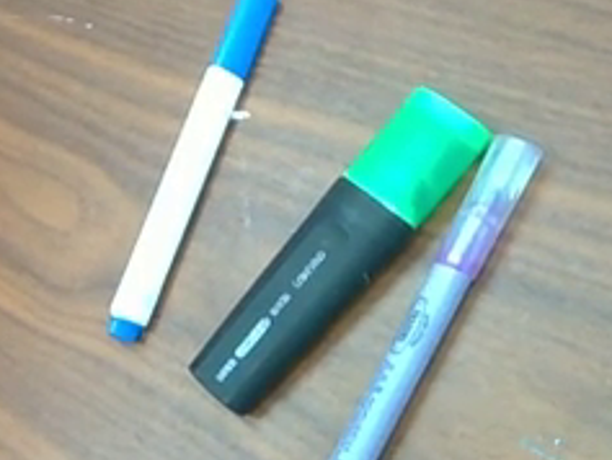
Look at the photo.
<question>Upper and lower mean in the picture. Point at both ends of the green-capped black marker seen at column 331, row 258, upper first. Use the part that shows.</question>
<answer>column 458, row 107 and column 215, row 396</answer>
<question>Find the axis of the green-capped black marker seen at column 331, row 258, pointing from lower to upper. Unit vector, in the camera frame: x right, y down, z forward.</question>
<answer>x=0.62, y=-0.78, z=0.00</answer>
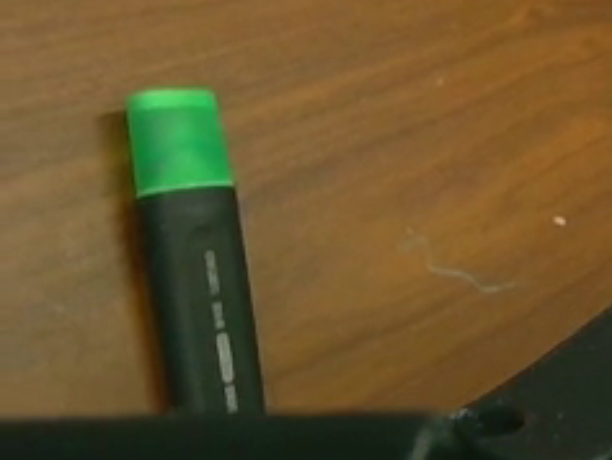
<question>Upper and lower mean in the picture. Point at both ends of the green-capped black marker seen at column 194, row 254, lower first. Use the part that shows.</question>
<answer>column 224, row 423 and column 166, row 88</answer>
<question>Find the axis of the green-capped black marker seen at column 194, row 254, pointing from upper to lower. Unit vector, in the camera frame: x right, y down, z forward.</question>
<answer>x=0.20, y=0.97, z=-0.13</answer>
